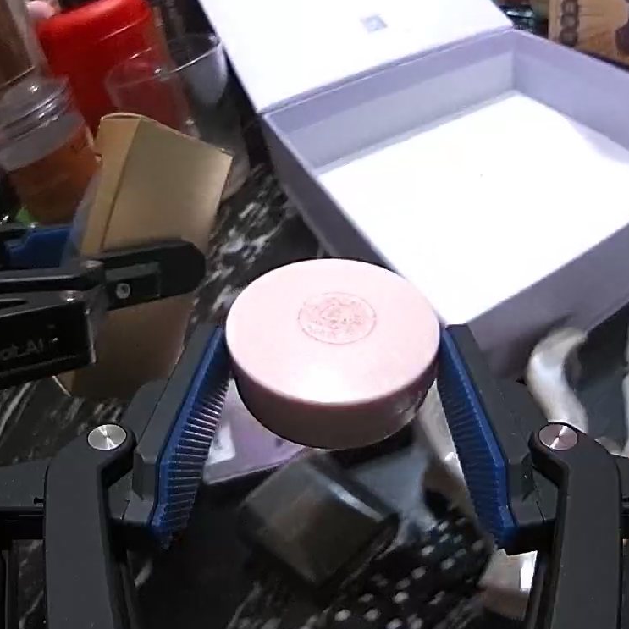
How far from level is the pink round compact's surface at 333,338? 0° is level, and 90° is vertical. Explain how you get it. Normal (right, down, forward): x=-0.03, y=-0.67, z=-0.75
Up: x=-0.21, y=-0.64, z=-0.74
Result: 11 degrees
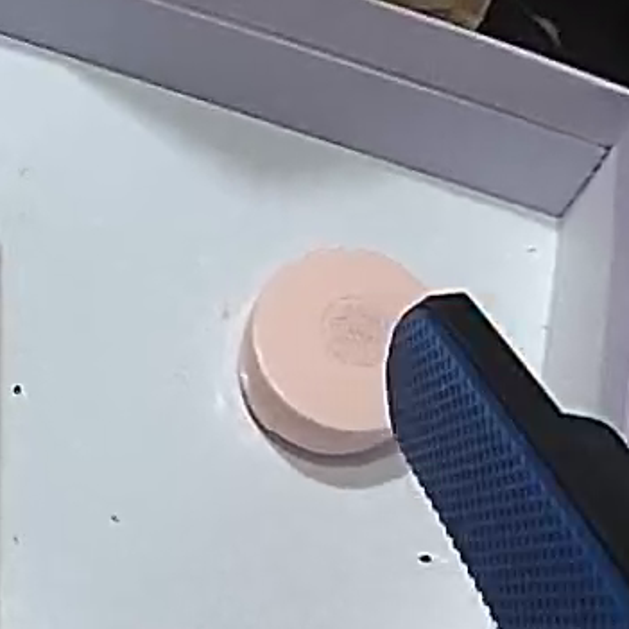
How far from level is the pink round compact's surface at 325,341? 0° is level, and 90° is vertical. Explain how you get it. Normal (right, down, forward): x=0.23, y=-0.43, z=-0.87
Up: x=0.28, y=-0.45, z=-0.85
Result: 3 degrees
